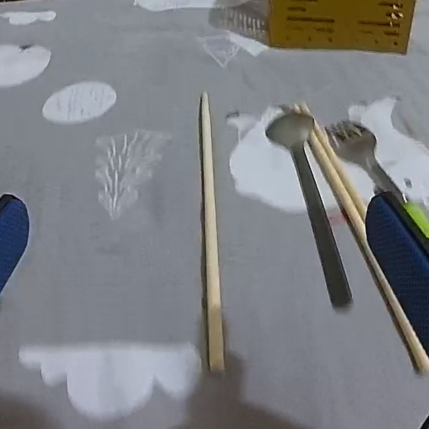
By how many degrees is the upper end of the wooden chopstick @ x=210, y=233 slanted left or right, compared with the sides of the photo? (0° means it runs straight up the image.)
3° left

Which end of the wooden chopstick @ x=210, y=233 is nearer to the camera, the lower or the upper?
lower

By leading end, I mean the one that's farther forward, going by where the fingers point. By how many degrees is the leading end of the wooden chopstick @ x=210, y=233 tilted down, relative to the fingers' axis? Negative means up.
-14

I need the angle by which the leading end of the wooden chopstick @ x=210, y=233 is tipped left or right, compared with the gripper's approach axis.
0°

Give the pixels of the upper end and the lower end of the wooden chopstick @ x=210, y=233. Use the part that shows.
x=203, y=92 and x=216, y=372

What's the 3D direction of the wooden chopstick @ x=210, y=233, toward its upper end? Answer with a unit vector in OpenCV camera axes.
x=-0.04, y=-0.74, z=0.67

